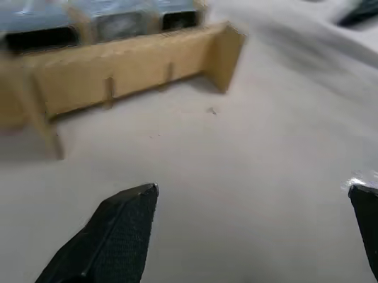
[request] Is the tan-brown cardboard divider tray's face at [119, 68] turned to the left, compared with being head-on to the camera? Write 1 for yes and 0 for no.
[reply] 0
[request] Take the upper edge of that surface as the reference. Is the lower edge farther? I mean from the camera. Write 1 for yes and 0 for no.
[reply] 1
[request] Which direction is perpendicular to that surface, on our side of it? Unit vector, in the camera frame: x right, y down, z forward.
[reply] (0.68, 0.55, -0.49)
